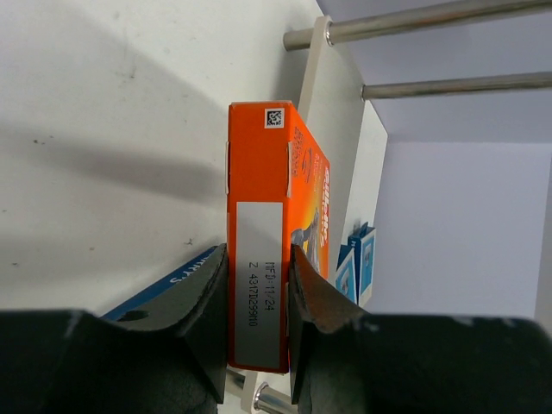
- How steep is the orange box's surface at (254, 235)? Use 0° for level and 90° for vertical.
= 65°.
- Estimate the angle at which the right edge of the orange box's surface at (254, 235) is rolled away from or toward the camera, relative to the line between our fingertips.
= Toward the camera by 6°.
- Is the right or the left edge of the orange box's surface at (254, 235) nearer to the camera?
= The right edge.
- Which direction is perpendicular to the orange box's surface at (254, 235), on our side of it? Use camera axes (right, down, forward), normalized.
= (-0.12, 0.00, -0.99)
